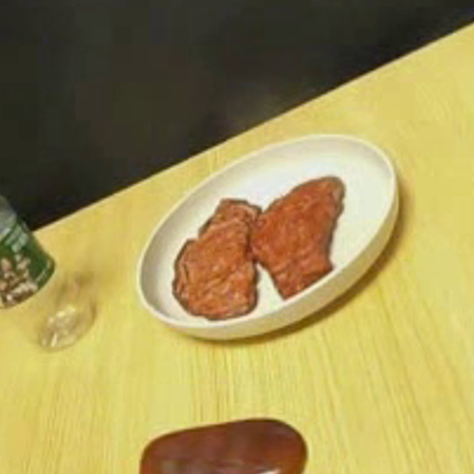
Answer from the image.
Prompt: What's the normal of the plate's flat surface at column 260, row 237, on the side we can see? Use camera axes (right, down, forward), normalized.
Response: [-0.48, -0.69, -0.55]

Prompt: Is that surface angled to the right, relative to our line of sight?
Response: no

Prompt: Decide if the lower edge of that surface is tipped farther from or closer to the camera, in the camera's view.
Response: closer to the camera

